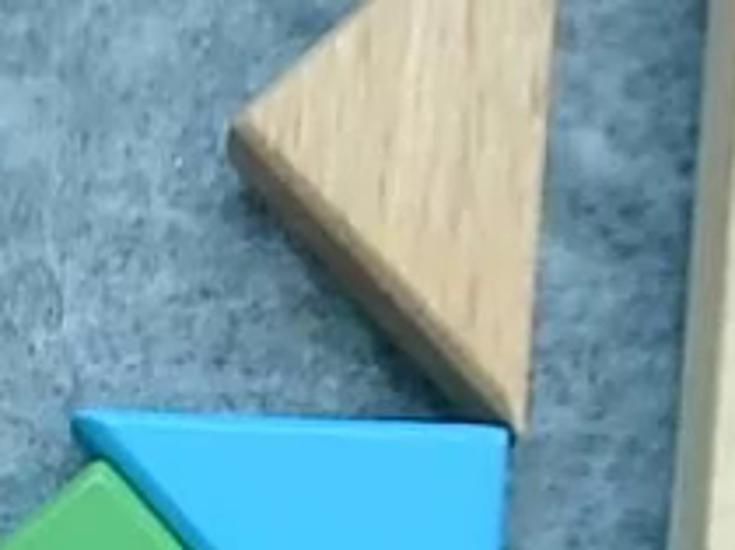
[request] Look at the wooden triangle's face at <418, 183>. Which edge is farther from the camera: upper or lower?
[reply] Upper
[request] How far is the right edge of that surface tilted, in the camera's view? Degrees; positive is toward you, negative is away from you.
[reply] -8
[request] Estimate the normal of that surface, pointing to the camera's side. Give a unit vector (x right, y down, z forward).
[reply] [0.11, -0.33, -0.94]
